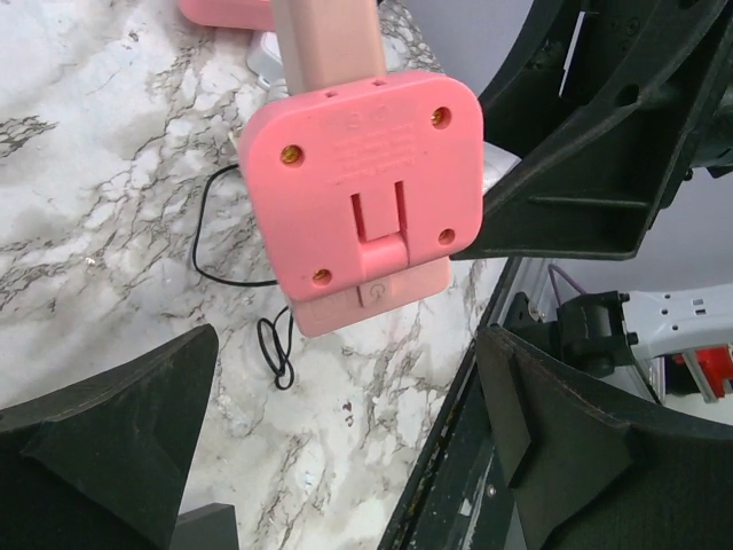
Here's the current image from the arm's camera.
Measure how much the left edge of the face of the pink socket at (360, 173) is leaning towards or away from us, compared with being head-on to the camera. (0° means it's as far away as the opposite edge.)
18 deg towards

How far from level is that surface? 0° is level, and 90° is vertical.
52 deg

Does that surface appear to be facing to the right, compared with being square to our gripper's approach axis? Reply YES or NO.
YES

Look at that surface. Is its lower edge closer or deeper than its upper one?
deeper

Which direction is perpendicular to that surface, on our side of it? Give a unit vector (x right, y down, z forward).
(0.31, 0.50, -0.81)

